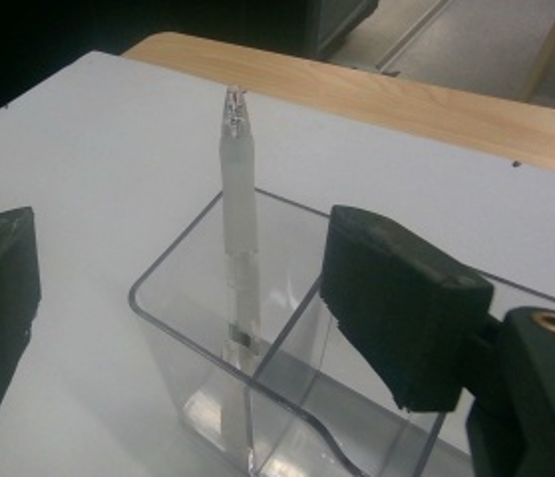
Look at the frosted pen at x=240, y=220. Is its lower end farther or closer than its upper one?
Farther.
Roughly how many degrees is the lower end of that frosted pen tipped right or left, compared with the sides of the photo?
Right by 2 deg.
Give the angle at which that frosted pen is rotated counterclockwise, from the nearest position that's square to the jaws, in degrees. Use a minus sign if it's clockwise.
6
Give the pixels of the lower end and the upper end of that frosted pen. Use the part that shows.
x=245, y=352 and x=234, y=86
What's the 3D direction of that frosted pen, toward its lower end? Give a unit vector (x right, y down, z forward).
[0.01, 0.95, 0.30]
